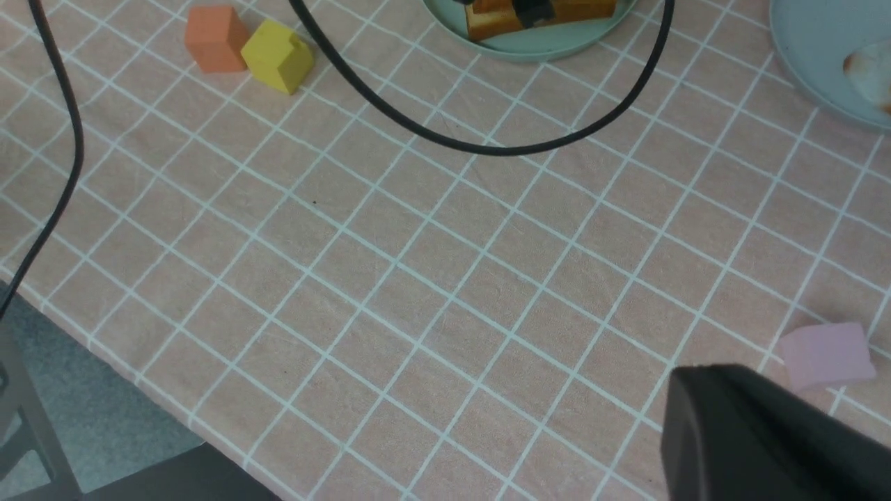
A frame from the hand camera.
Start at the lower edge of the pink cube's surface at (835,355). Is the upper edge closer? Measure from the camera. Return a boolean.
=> False
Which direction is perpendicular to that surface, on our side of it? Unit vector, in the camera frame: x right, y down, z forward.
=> [-0.09, -0.35, -0.93]
